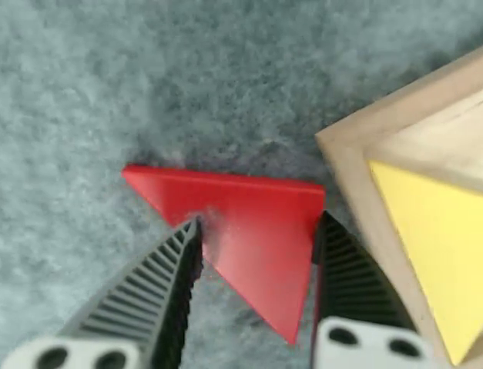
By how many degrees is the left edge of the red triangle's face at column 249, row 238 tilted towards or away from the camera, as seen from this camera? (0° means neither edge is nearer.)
Towards by 2°.
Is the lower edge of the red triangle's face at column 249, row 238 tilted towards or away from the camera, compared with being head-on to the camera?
Away.
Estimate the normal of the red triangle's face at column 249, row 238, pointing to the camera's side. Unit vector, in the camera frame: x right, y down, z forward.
x=0.02, y=0.36, z=-0.93
